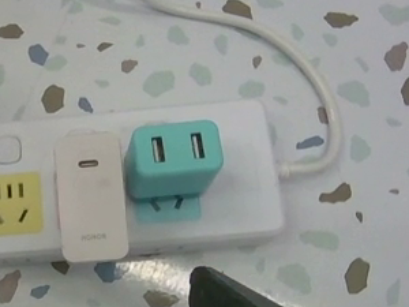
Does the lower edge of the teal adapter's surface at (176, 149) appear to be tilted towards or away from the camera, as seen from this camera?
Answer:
towards
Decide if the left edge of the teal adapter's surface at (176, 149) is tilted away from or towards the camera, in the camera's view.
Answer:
towards
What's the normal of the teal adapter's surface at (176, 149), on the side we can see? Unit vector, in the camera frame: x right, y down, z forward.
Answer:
x=0.21, y=-0.36, z=-0.91
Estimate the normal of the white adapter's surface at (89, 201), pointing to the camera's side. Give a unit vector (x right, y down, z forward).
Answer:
x=0.21, y=-0.20, z=-0.96
